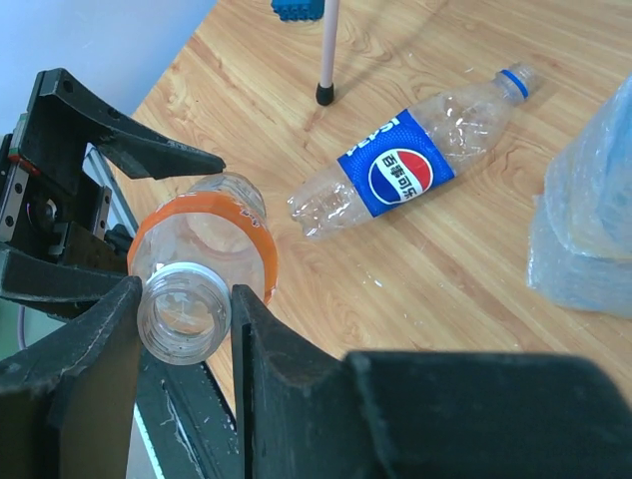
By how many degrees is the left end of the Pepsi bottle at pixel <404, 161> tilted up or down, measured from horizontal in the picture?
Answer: Down by 31 degrees
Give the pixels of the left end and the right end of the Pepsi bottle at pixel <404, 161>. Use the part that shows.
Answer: <297, 225> and <540, 79>
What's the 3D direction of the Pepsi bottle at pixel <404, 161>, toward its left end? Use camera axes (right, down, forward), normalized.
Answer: [-0.85, 0.50, 0.17]
